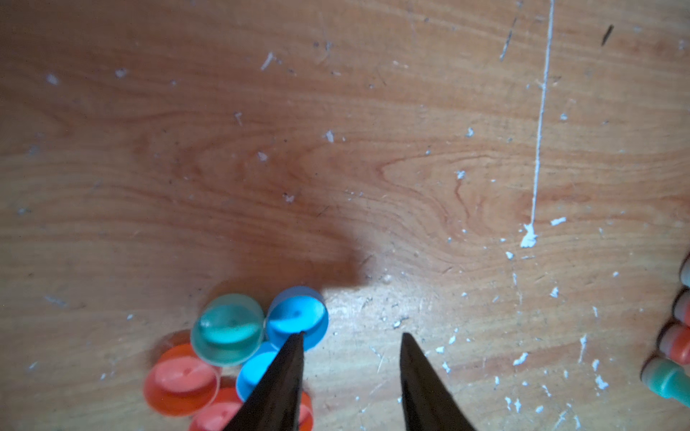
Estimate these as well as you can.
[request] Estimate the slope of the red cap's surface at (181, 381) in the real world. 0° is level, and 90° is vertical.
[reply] 2°.
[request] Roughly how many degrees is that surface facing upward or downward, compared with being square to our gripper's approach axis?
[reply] 14° up.
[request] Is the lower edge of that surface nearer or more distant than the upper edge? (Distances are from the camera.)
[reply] More distant.
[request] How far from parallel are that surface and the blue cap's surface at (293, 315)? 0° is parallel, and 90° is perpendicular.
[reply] 6°.
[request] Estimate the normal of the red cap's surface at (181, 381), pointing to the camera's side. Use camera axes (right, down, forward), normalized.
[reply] x=0.26, y=0.23, z=-0.94
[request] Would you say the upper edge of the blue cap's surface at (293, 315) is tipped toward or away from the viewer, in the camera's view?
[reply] Toward.
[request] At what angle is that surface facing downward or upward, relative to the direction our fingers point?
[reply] 10° up.
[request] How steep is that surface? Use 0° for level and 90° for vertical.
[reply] 5°.
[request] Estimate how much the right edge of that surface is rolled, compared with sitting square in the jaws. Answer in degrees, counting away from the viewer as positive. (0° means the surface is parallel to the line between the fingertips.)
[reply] 11
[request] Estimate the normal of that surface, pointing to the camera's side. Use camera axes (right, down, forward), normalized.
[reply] x=0.18, y=0.31, z=-0.93
